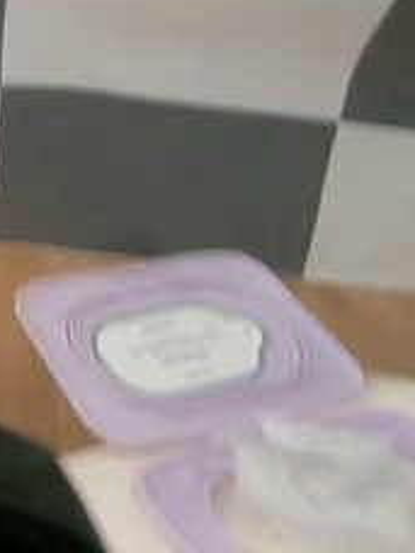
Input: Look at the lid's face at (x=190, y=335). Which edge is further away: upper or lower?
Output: Upper.
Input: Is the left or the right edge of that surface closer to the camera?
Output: Left.
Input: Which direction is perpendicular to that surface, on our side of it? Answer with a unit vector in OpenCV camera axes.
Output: [0.18, -0.74, -0.65]
